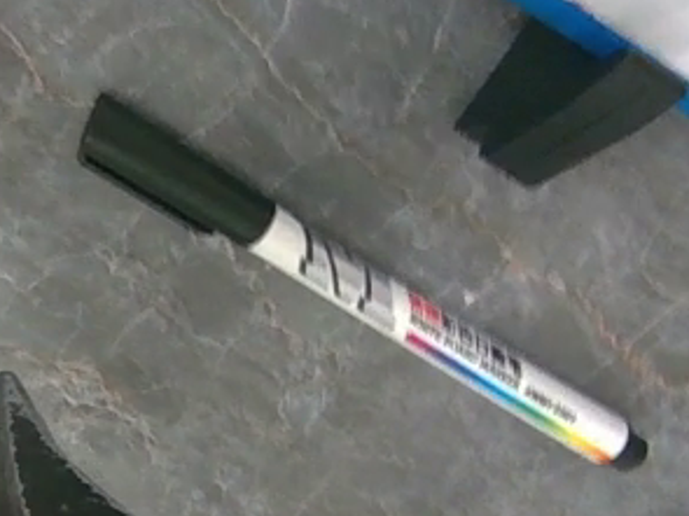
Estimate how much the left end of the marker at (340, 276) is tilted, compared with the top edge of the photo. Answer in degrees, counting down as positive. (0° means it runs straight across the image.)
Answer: -32
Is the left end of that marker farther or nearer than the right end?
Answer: Nearer.
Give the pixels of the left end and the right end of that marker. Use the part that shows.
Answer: (85, 120) and (642, 462)
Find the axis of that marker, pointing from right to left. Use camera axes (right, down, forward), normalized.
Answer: x=-0.75, y=-0.50, z=-0.43
